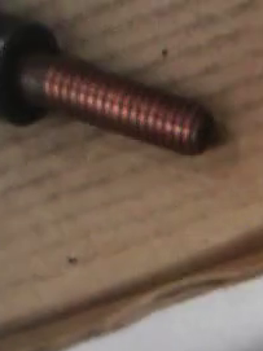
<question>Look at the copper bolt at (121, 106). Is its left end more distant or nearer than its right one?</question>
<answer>More distant.</answer>
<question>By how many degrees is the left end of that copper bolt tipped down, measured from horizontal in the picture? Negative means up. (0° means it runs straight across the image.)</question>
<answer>-20</answer>
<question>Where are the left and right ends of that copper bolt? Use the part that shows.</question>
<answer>(18, 68) and (212, 139)</answer>
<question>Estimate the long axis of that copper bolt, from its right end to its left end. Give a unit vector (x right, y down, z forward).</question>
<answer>x=-0.86, y=-0.31, z=0.39</answer>
